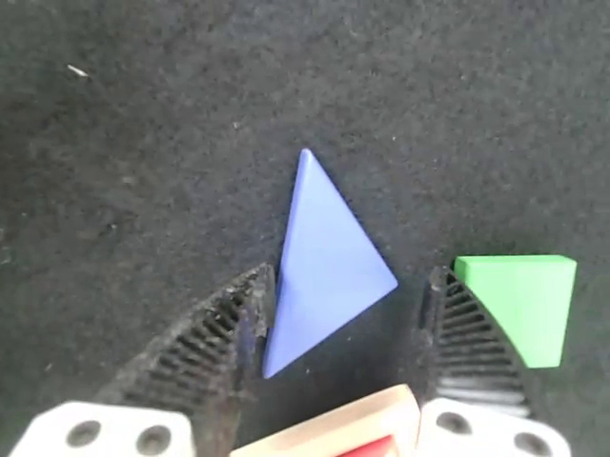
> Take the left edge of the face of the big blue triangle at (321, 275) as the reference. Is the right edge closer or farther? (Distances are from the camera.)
Farther
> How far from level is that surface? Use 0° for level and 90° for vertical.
2 deg
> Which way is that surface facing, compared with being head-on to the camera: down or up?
Down
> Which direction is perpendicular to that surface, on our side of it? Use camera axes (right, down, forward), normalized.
[0.17, 0.23, -0.96]
